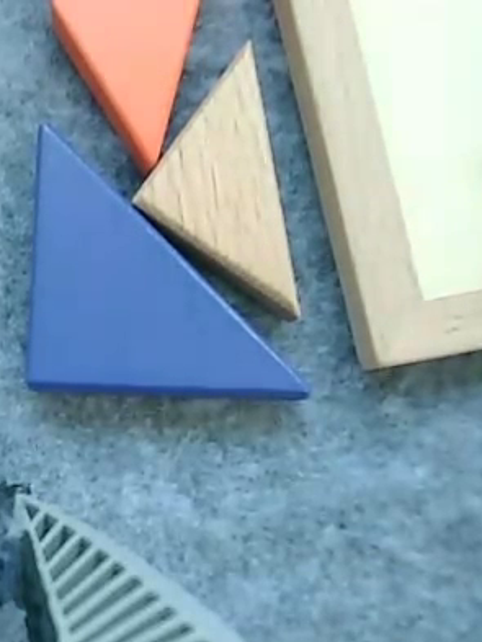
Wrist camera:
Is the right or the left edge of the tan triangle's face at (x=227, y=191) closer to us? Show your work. Normal (right, down, forward): x=0.21, y=-0.14, z=-0.97
Result: The left edge
